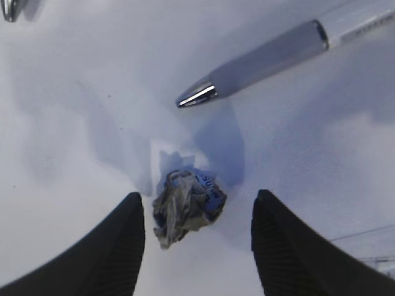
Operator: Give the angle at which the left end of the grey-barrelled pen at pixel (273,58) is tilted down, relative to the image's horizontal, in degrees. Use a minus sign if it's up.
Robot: 25
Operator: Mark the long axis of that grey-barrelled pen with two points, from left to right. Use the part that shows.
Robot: (176,104) and (394,0)
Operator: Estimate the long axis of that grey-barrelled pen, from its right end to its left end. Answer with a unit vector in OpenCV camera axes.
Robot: x=-0.89, y=0.38, z=0.23
